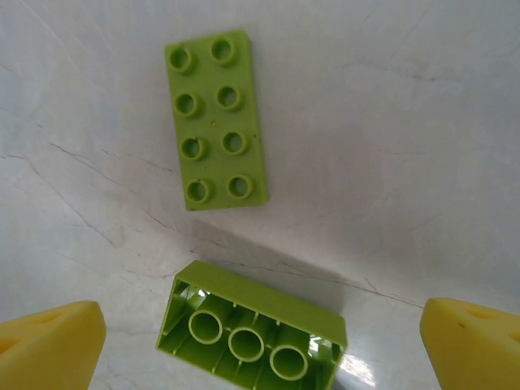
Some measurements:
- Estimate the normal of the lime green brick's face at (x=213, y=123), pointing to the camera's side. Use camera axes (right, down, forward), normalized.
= (-0.21, 0.09, -0.97)
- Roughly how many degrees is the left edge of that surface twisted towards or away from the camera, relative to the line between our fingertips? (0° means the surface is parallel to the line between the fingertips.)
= 12 deg away from the camera
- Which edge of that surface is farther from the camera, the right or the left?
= The left edge
